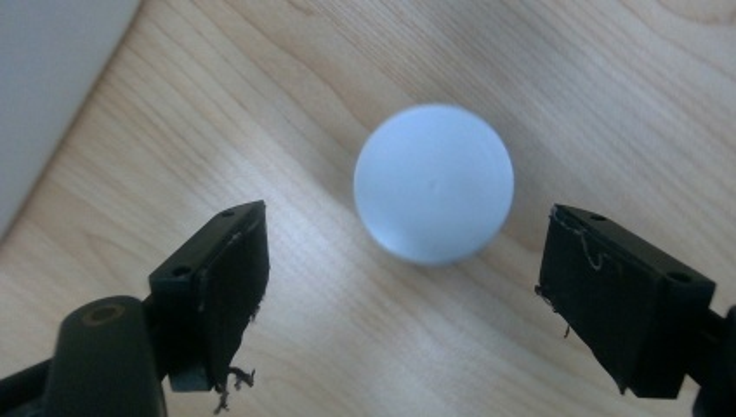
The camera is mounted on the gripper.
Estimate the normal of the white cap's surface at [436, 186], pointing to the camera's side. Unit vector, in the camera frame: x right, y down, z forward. [-0.05, 0.21, -0.98]
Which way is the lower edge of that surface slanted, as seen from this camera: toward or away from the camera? Away.
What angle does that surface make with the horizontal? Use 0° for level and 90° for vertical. 2°.
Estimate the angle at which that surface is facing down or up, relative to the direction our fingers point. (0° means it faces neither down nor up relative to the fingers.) Up by 6°.
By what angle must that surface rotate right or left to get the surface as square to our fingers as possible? Turn it right by 3°.
